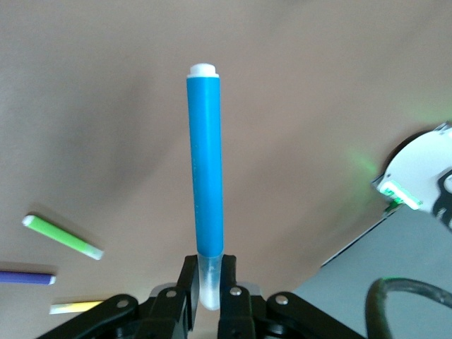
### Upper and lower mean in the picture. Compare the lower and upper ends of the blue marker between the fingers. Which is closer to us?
Upper

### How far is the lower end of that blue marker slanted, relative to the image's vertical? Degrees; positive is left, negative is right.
-2

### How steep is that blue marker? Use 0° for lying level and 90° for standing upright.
19 degrees

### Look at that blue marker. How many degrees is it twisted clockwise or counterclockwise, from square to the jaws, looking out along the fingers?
0 degrees

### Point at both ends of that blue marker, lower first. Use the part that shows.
(212, 309) and (202, 63)

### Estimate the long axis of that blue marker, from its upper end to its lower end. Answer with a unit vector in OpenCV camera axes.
[0.01, 0.94, 0.34]

